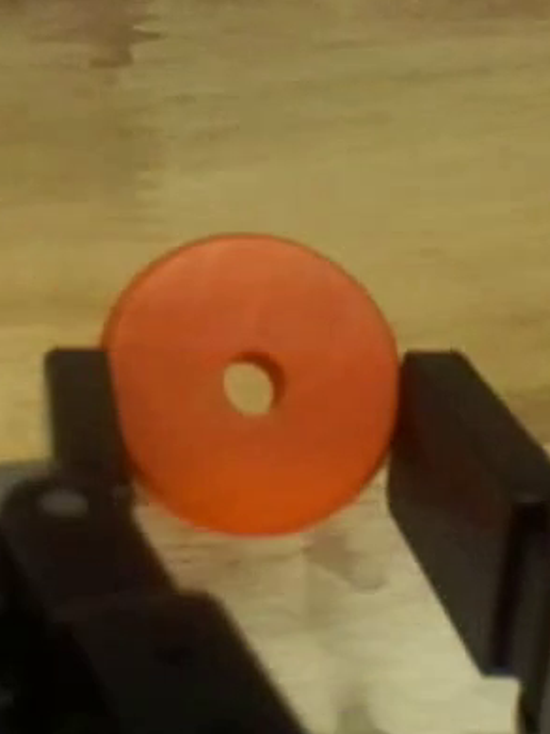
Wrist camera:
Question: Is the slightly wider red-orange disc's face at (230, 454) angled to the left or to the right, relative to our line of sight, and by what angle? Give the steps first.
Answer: Normal (right, down, forward): [0.16, -0.11, -0.98]
Result: 8 degrees right.

